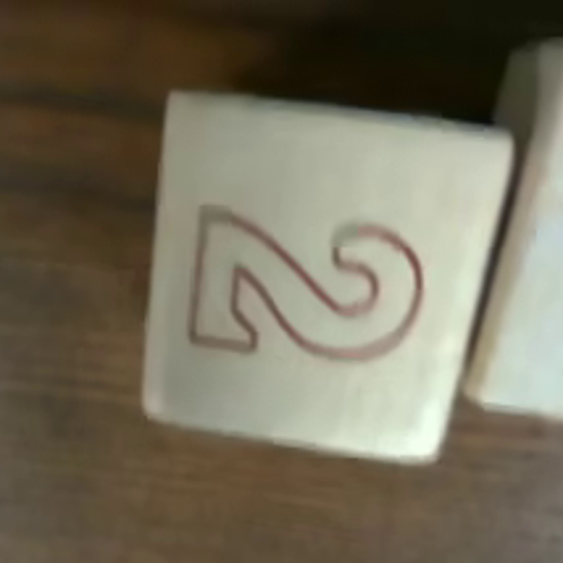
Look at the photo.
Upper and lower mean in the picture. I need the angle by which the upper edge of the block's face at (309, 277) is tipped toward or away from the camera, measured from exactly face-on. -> Toward by 12 deg.
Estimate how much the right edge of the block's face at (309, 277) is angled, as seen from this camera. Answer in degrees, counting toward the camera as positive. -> 4
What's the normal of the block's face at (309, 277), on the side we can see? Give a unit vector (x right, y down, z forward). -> [-0.09, 0.21, -0.97]
